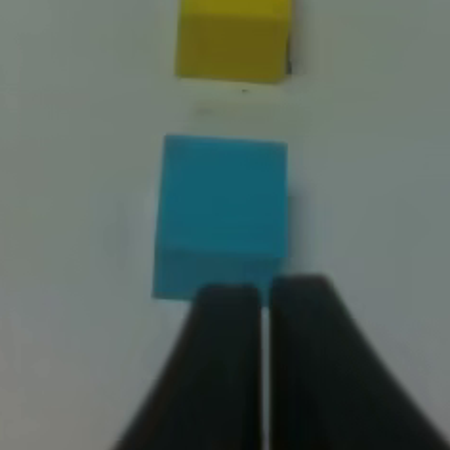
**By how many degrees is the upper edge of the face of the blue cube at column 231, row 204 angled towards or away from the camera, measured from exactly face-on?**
28 deg away

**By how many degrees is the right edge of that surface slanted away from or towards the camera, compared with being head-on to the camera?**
7 deg away

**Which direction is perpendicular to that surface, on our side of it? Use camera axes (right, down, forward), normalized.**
x=0.10, y=-0.45, z=-0.89

